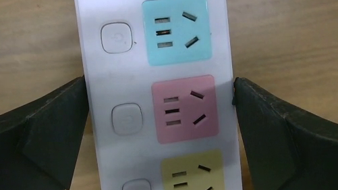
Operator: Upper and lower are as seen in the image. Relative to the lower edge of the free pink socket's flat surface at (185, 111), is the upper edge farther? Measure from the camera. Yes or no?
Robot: No.
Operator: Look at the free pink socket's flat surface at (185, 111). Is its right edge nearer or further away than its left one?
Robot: Further away.
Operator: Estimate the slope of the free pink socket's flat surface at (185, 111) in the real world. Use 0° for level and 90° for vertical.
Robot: 1 deg.
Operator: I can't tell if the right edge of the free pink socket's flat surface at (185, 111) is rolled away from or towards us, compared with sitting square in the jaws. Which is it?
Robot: Away.
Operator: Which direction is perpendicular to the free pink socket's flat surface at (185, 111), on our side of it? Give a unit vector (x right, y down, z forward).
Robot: x=0.13, y=0.21, z=-0.97
